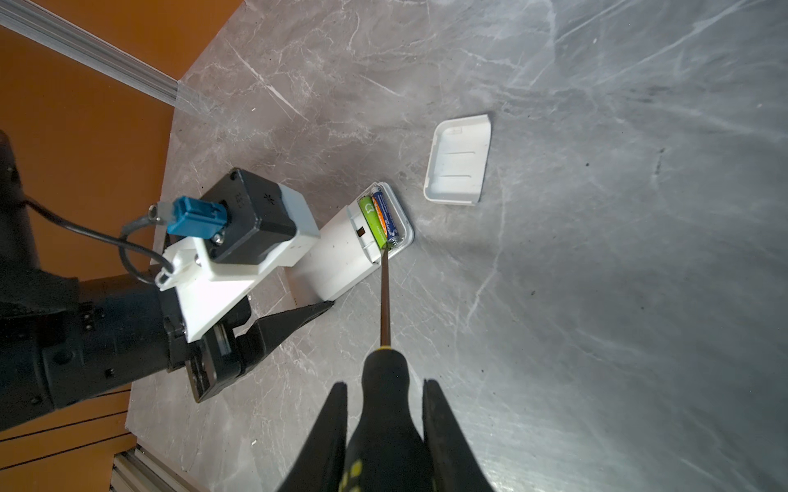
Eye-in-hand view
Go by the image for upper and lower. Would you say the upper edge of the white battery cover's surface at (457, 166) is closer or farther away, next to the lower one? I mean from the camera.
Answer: farther away
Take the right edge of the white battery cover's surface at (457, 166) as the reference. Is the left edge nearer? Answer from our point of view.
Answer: no
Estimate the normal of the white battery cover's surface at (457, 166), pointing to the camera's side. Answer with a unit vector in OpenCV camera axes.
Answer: [-0.53, -0.12, -0.84]
